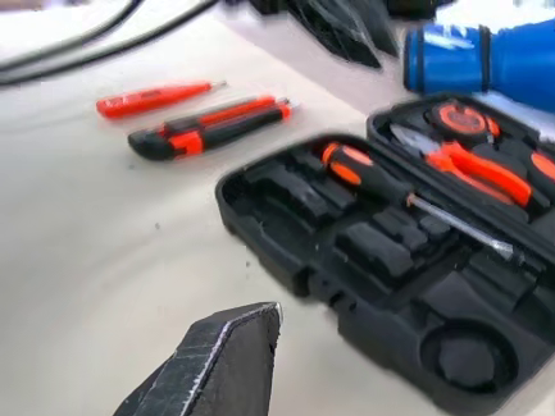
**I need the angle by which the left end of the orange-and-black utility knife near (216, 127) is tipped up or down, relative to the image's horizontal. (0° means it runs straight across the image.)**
Down by 19°.

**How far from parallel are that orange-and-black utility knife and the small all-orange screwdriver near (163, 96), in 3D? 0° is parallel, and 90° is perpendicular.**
2°.

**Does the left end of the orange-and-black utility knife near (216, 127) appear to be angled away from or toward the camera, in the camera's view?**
Toward the camera.

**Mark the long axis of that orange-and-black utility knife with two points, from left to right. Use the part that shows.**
(134, 155) and (293, 101)

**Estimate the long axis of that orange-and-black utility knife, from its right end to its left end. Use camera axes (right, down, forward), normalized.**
x=-0.76, y=0.39, z=-0.52

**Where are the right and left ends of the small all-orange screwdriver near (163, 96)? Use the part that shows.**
(225, 82) and (98, 111)

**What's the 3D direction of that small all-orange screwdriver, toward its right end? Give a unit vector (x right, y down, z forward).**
x=0.76, y=-0.36, z=0.54

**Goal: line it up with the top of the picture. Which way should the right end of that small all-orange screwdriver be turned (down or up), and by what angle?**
Turn it down by 13°.

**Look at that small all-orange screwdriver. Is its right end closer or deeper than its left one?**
Deeper.

